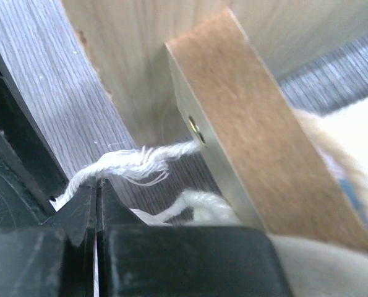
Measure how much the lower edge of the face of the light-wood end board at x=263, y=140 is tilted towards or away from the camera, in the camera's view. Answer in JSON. {"direction": "towards", "degrees": 7}
